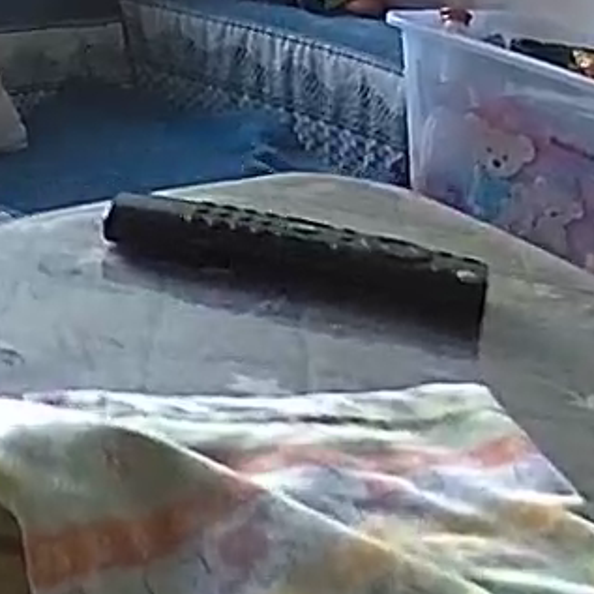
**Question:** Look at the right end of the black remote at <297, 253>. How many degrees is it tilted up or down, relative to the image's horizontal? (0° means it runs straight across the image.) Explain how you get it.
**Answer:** Ends: right <485, 297>; left <105, 217>
Result: 12 degrees down

